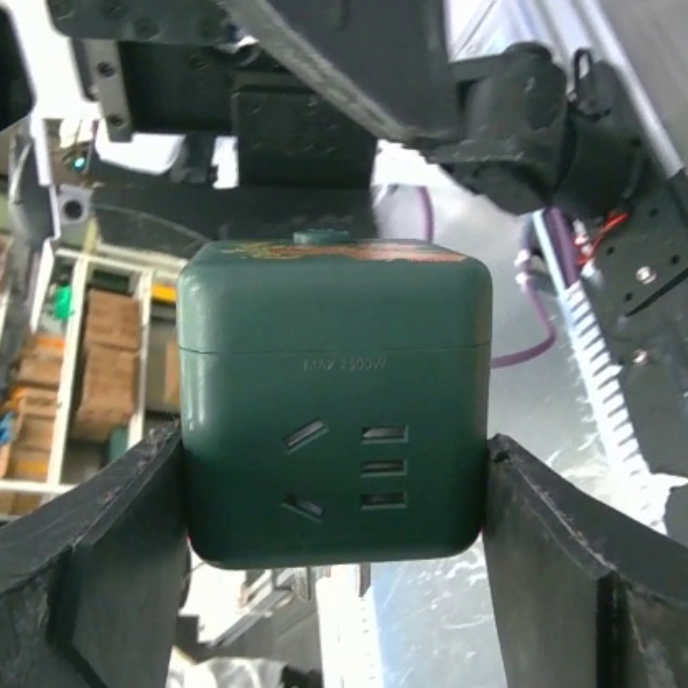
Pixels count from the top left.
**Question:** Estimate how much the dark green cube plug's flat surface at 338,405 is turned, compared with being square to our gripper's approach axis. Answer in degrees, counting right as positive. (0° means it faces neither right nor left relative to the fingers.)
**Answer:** 6

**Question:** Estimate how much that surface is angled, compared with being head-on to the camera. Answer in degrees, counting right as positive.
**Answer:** 4

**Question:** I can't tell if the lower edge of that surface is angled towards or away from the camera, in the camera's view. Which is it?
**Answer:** Away

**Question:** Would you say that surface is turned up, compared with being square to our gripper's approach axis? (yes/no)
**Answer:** Yes

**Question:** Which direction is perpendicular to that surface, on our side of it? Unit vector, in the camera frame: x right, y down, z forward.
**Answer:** (0.07, 0.21, -0.98)

